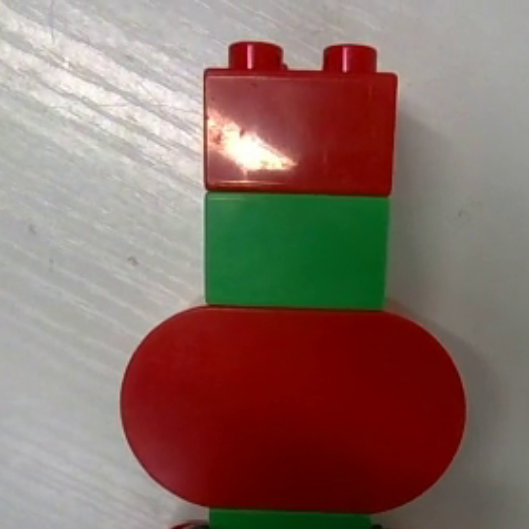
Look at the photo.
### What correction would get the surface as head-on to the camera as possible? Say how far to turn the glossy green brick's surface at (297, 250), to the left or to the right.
Turn it right by 2 degrees.

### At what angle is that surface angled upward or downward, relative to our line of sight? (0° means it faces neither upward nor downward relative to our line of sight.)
Down by 2 degrees.

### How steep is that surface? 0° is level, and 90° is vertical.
1 degree.

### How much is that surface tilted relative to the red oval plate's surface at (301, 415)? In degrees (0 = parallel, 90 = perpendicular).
1 degree.

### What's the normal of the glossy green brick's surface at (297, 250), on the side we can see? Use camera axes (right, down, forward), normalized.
(-0.09, 0.05, -1.00)

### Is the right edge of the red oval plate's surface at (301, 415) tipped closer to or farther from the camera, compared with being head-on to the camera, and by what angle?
Closer by 3 degrees.

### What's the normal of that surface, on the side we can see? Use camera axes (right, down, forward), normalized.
(-0.10, 0.06, -0.99)

